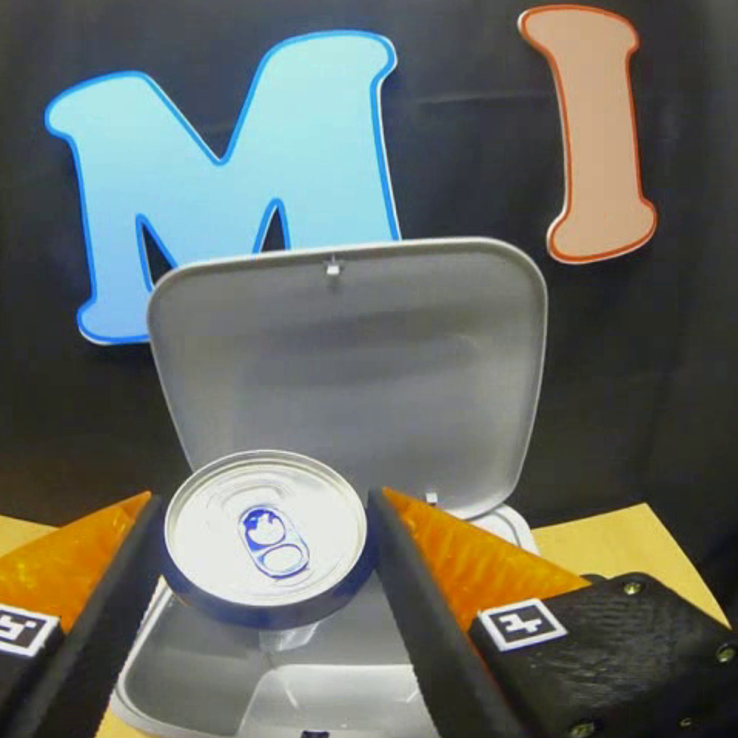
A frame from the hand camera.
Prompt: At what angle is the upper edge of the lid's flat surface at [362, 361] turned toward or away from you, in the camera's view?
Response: 31 deg toward me.

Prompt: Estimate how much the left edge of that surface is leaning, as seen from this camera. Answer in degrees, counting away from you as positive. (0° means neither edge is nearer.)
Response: 2

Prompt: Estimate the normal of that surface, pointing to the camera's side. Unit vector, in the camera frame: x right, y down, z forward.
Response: [-0.02, 0.52, -0.85]

